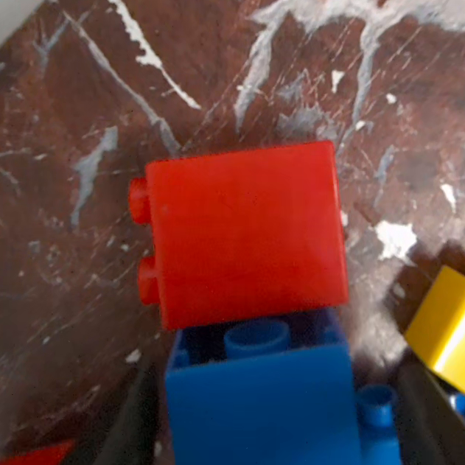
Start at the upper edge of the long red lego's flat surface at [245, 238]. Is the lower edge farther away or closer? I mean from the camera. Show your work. Normal (right, down, forward): (-0.02, 0.24, -0.97)
Result: Farther away
